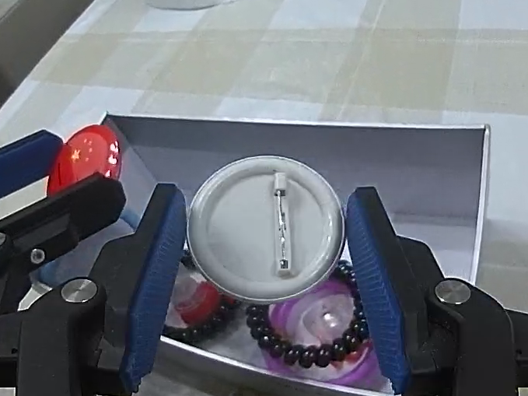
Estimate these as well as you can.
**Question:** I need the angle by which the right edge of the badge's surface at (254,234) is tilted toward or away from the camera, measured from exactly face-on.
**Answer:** 3 degrees away

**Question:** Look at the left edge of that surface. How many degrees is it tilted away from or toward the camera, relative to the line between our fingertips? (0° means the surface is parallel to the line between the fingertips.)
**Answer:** 5 degrees toward

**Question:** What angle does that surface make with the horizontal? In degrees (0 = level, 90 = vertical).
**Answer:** 27 degrees

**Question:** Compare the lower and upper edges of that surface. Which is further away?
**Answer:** upper

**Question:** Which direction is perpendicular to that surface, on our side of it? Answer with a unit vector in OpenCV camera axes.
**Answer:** [0.08, -0.36, -0.93]

